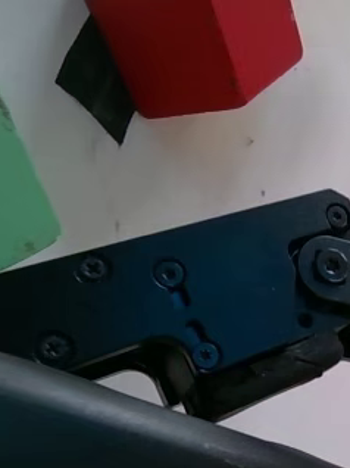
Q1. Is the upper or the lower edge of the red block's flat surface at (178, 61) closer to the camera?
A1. The upper edge

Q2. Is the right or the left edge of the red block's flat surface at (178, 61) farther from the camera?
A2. The left edge

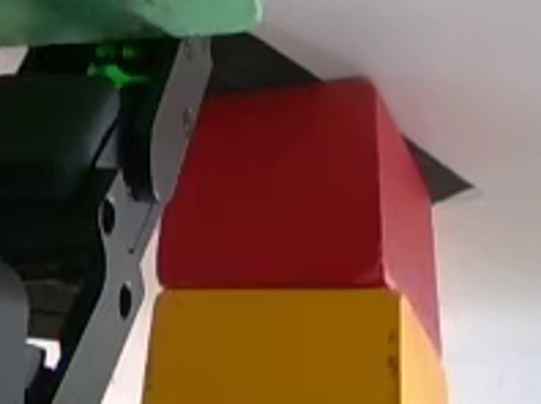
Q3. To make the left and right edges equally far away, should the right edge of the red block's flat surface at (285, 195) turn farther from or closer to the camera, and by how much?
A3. Turn it 21 degrees farther from the camera

